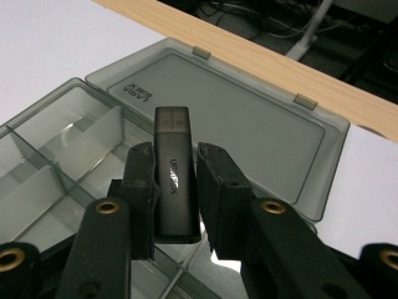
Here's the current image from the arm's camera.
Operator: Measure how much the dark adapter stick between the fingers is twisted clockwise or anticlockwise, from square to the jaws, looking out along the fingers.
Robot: 1° anticlockwise.
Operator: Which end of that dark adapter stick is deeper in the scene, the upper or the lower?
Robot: The upper end.
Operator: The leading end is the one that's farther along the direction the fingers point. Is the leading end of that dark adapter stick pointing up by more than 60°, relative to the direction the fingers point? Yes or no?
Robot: No.
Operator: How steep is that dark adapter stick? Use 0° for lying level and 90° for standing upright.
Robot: 13°.
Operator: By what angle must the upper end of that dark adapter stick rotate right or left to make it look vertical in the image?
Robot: Turn it 2° right.
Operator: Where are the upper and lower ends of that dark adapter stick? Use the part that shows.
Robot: <173, 106> and <179, 243>
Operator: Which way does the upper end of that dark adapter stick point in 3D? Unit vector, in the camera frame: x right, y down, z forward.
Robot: [-0.07, -0.92, 0.38]
